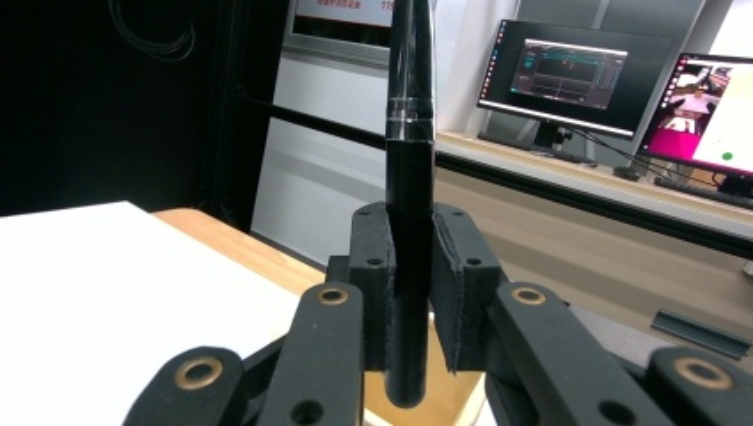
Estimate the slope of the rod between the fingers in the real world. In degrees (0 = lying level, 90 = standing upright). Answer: 75 deg.
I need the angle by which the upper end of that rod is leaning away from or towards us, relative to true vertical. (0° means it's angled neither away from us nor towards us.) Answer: 7 deg away.
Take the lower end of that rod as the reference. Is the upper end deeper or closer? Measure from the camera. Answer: Closer.
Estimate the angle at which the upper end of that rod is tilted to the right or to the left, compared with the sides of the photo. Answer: 1 deg right.
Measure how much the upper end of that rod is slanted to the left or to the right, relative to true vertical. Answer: 14 deg left.
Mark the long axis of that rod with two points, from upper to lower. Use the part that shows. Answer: (414, 0) and (410, 407)
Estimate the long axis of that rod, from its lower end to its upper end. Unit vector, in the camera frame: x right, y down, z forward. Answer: x=0.00, y=-0.99, z=-0.14
